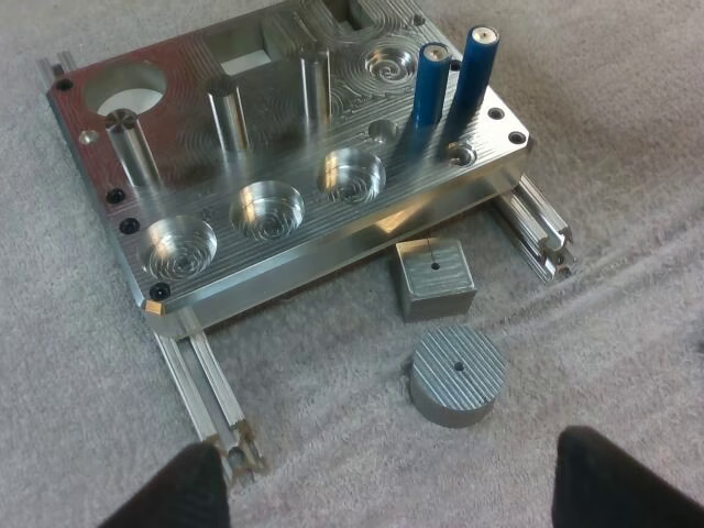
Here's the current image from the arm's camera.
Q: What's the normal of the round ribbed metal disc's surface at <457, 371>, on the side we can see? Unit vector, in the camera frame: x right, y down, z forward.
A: [-0.01, -0.51, -0.86]
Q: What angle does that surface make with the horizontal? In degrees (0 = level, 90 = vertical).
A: 2 deg
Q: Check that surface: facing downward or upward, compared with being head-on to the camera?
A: up
